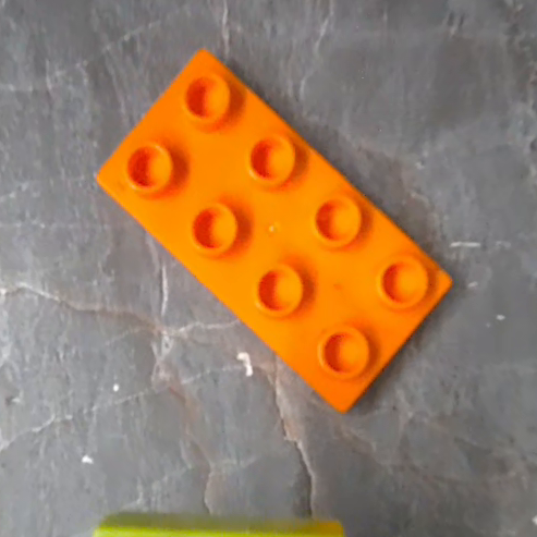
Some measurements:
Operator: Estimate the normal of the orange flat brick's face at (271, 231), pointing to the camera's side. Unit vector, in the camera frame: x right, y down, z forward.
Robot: x=0.05, y=-0.15, z=-0.99
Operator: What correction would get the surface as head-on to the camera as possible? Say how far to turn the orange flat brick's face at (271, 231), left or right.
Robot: Turn it 3° left
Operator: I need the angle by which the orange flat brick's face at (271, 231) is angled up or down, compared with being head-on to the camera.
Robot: 11° up
